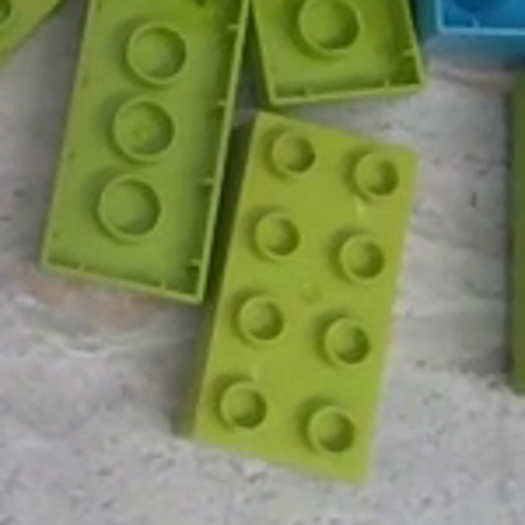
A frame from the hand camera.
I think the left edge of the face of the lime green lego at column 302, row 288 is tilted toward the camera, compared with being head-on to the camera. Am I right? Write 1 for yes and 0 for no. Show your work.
Normal (right, down, forward): [0.23, -0.11, -0.97]
Result: 1
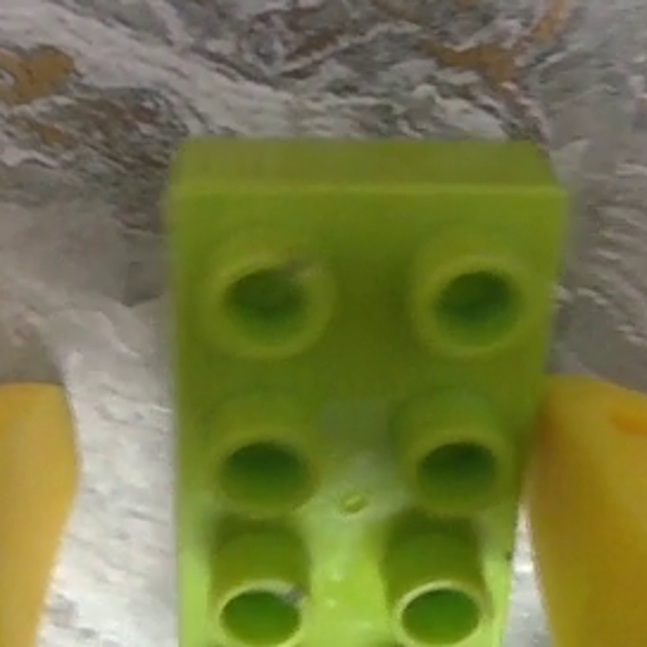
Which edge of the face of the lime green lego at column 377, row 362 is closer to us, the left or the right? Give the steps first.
Normal (right, down, forward): [0.08, 0.56, -0.82]
Result: the left edge
